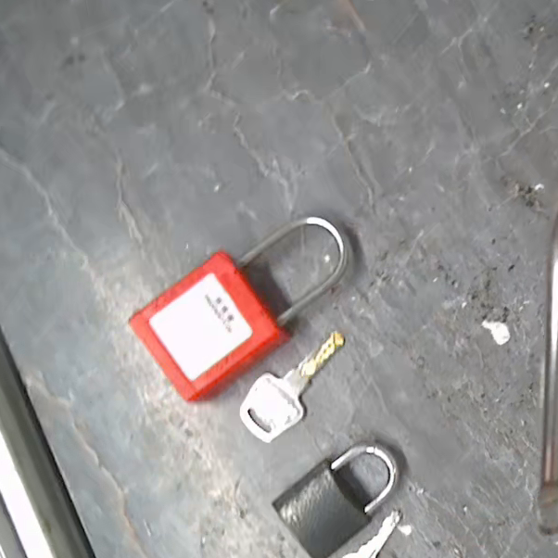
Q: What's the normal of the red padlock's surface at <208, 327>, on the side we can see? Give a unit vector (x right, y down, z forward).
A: [-0.22, -0.15, -0.96]
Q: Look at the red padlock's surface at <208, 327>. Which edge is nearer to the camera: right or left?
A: right
